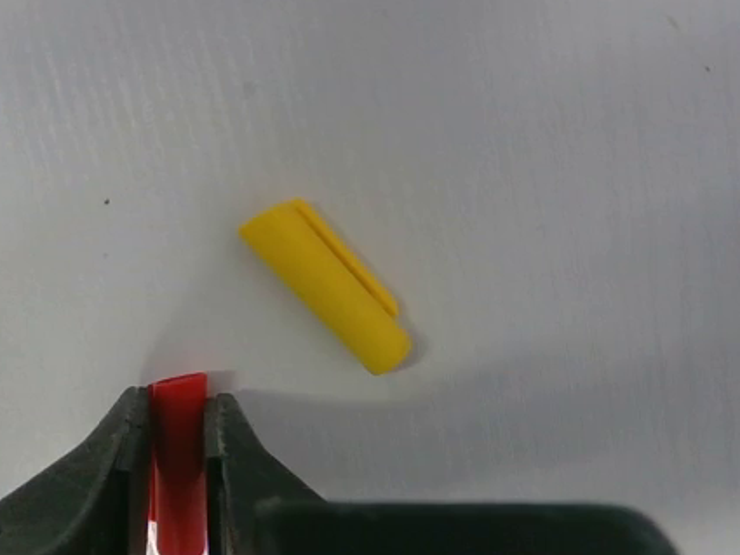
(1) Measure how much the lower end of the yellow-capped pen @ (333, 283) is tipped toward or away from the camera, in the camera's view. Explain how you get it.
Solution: Ends: lower (401, 362); upper (266, 205)
Axis, upper to lower (right, down, forward): [0.63, 0.75, 0.18]
Result: Away by 9°
